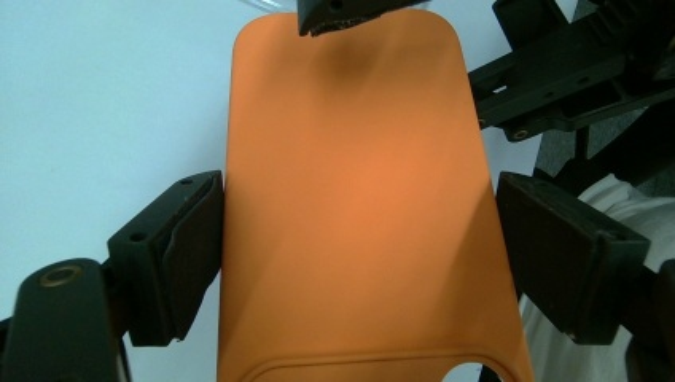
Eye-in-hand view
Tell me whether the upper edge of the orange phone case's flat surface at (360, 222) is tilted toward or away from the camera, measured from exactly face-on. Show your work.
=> Normal (right, down, forward): x=0.02, y=-0.33, z=-0.94
Result: Away.
